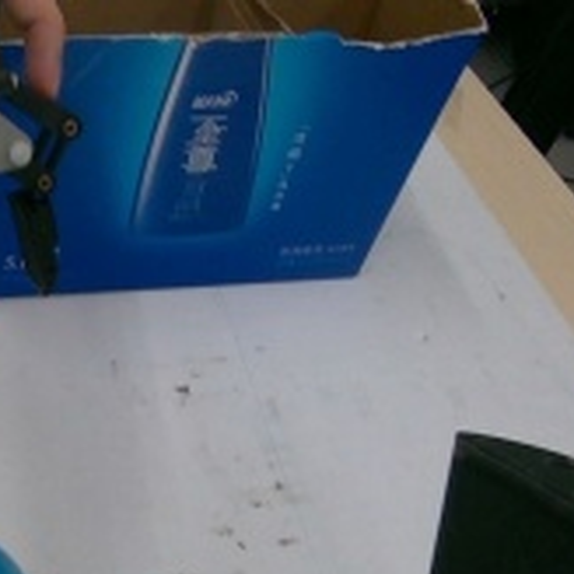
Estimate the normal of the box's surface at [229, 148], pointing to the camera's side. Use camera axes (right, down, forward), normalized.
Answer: [0.29, 0.72, -0.64]
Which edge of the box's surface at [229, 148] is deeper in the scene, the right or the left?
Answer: The right edge.
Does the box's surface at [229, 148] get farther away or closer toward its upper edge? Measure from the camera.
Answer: Closer.
